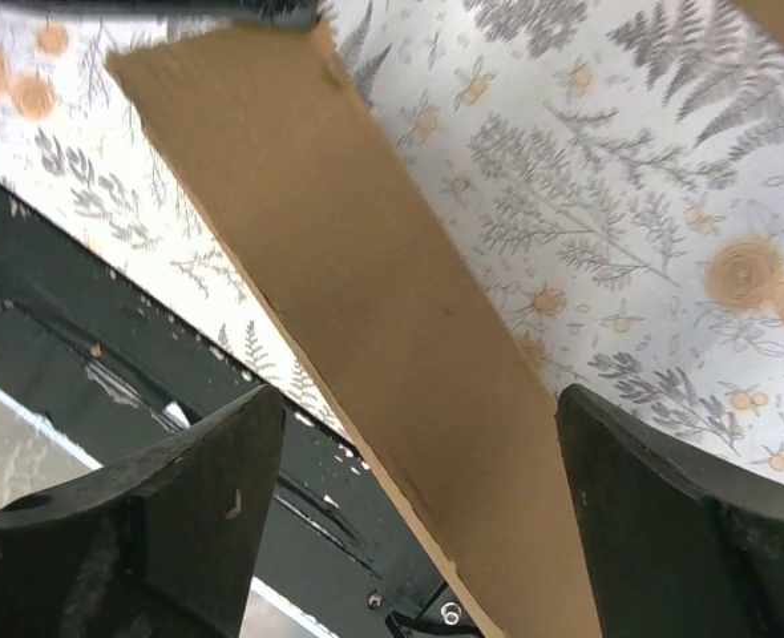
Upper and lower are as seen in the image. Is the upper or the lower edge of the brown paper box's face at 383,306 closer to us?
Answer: Lower
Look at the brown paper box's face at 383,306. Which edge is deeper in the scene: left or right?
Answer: Right
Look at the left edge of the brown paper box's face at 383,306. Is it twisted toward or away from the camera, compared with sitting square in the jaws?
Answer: Toward
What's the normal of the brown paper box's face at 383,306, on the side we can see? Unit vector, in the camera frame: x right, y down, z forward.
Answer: (0.40, -0.24, -0.88)
